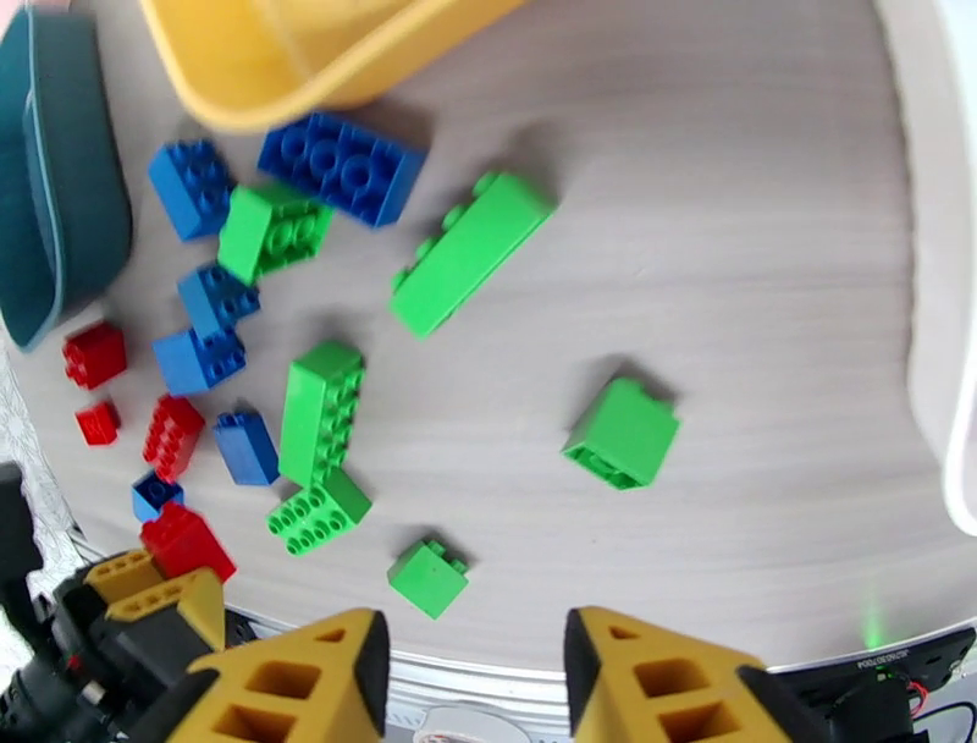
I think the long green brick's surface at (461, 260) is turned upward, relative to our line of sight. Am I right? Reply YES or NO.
NO

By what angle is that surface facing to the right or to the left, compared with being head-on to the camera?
Left by 21 deg

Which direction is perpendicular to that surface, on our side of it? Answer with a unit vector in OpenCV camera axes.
[-0.30, 0.37, -0.88]

